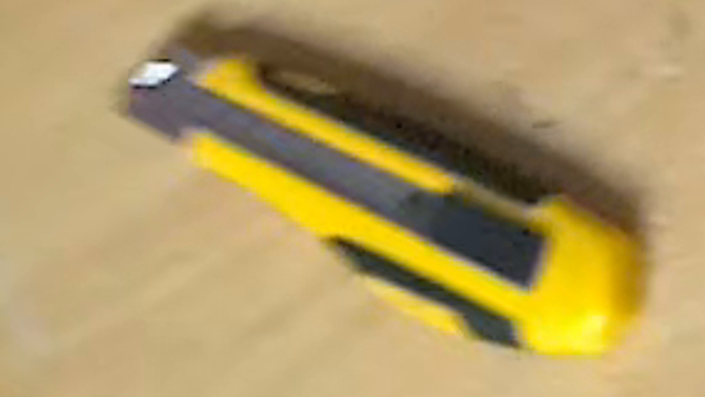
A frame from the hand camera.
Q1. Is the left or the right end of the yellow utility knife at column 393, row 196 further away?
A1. the left end

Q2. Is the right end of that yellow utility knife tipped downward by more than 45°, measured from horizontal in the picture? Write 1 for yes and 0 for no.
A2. 0

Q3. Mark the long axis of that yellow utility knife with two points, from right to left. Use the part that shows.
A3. column 629, row 328 and column 144, row 57

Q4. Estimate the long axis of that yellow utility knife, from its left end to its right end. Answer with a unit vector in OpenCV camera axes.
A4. (0.69, 0.40, -0.60)

